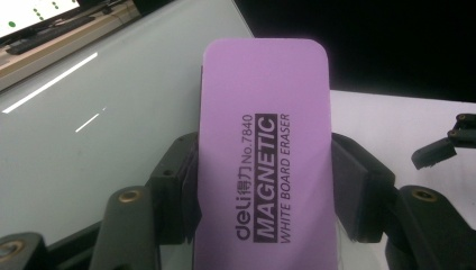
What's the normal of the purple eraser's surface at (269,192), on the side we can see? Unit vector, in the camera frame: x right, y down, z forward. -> [0.03, -0.05, -1.00]
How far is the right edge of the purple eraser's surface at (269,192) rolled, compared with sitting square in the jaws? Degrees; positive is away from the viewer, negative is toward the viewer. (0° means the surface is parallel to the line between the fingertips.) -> 2
